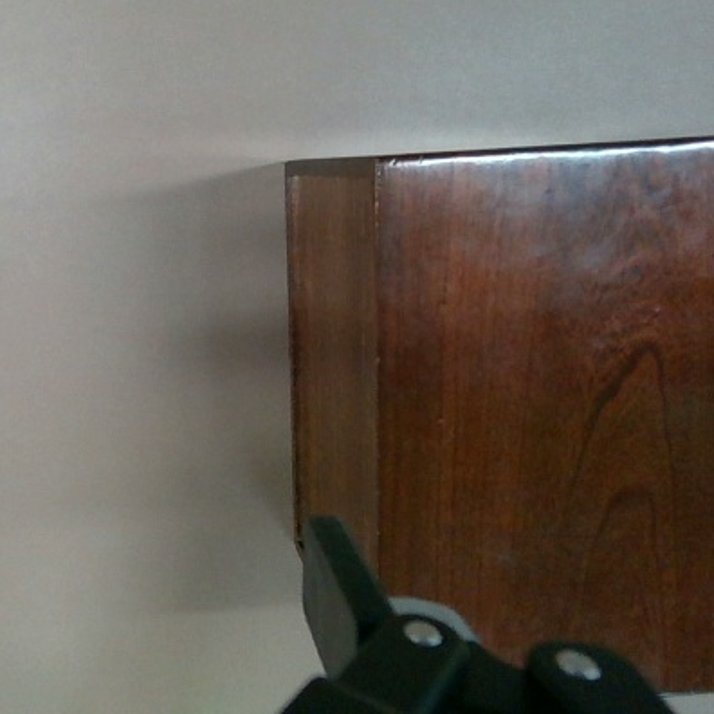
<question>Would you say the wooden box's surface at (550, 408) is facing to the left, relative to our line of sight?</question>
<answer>Nope.</answer>
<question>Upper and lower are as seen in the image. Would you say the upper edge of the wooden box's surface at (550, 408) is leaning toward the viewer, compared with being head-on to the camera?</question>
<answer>Yep.</answer>
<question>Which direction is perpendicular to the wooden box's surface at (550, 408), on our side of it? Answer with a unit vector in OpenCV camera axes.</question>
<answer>x=0.32, y=0.25, z=-0.91</answer>
